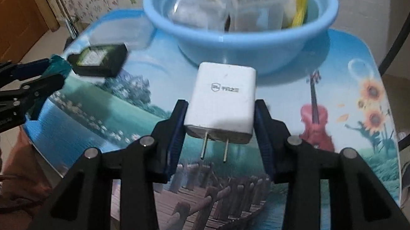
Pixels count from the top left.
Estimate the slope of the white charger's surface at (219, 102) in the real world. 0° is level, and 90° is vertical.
6°
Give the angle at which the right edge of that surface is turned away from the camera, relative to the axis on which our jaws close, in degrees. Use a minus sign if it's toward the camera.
0
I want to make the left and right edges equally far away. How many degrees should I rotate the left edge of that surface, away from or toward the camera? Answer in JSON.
{"turn": "none", "degrees": 0}
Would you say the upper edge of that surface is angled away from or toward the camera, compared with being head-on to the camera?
away
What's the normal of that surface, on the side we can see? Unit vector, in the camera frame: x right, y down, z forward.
x=-0.06, y=-0.42, z=-0.91
